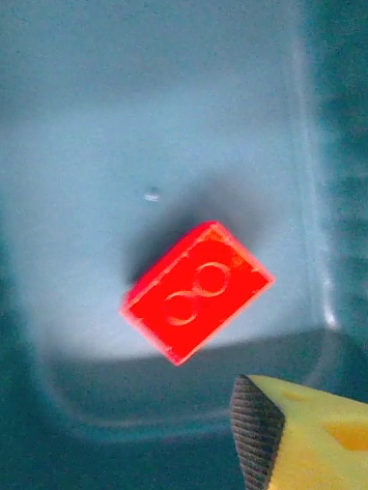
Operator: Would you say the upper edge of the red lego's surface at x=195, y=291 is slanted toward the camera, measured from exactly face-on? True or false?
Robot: True.
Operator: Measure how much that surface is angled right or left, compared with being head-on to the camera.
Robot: Right by 7 degrees.
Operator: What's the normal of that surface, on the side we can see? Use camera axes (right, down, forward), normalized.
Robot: (0.10, 0.18, -0.98)
